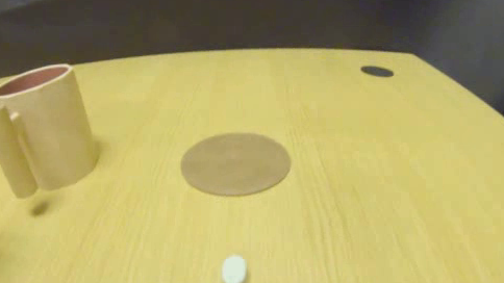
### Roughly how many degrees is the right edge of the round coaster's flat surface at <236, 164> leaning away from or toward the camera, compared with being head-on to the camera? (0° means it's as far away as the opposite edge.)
toward the camera by 3°

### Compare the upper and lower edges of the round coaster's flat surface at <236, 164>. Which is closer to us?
the lower edge

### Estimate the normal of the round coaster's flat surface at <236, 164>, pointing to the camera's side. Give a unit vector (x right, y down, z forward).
[-0.01, -0.84, -0.54]

